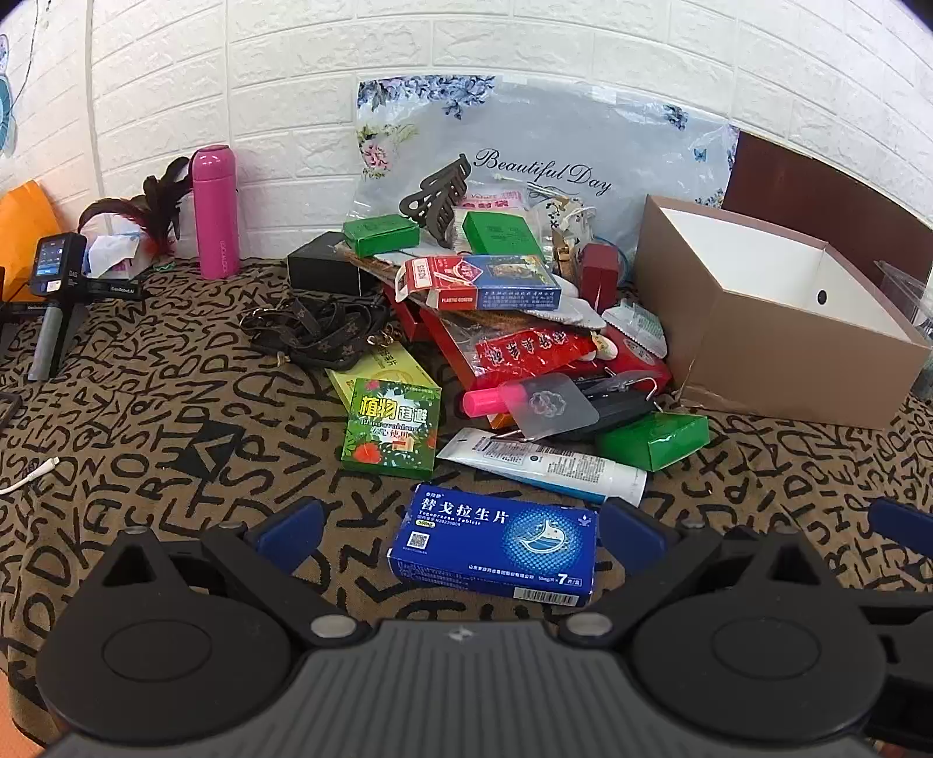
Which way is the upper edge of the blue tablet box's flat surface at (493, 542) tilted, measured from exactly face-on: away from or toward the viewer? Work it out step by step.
Normal (right, down, forward): (0.01, -0.81, -0.58)
Result: Away from the viewer.

